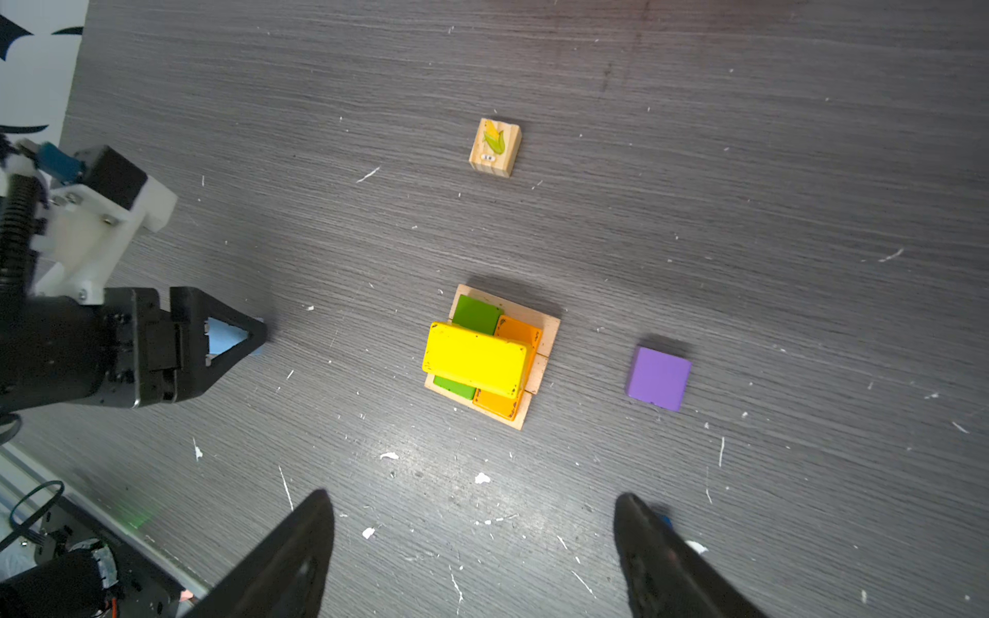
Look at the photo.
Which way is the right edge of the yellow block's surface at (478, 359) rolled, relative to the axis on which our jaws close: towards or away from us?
towards us
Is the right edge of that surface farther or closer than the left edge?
closer
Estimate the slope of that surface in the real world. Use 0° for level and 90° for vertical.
3°
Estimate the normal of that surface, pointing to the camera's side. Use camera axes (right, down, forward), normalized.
(-0.20, -0.02, -0.98)
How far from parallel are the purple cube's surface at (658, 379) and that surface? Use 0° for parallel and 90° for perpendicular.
3°
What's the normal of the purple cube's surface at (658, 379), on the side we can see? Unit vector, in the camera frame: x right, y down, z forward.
(-0.23, -0.06, -0.97)
